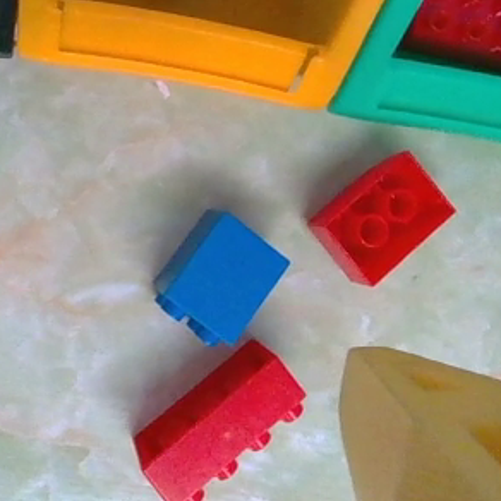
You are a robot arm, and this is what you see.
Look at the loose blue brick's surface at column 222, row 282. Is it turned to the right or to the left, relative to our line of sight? Right
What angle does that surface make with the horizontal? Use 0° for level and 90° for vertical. 1 deg
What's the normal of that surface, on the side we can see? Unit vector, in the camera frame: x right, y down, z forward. x=0.26, y=0.08, z=-0.96
